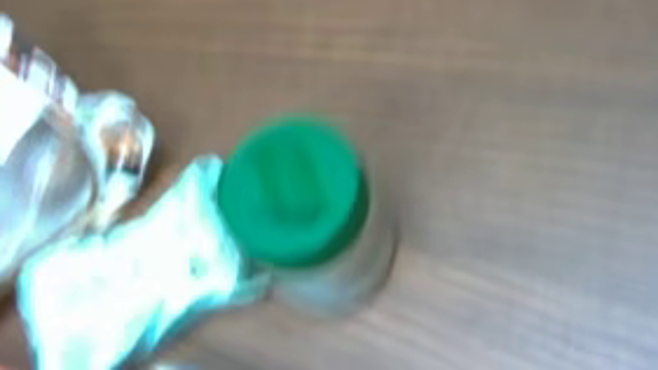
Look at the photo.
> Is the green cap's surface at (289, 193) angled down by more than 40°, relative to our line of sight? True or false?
false
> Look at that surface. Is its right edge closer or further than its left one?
closer
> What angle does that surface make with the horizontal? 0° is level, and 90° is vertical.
1°
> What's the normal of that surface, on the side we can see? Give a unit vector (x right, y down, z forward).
x=-0.27, y=-0.36, z=-0.89
